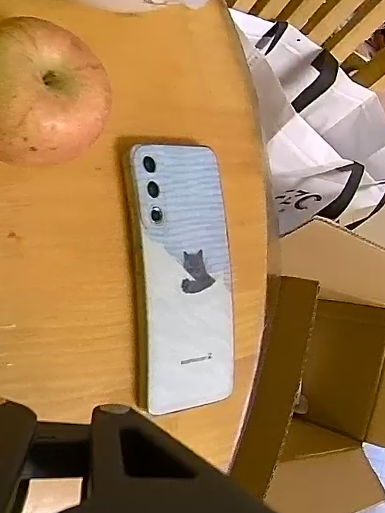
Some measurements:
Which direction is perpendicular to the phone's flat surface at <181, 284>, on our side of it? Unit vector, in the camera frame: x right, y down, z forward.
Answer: (0.64, -0.09, -0.76)
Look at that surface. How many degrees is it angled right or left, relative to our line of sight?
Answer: right by 39°
